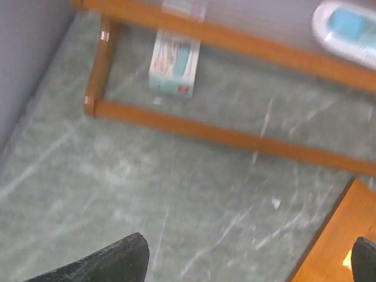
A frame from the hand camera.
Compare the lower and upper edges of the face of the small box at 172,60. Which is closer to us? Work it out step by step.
Normal (right, down, forward): [0.12, -0.35, -0.93]
Result: lower
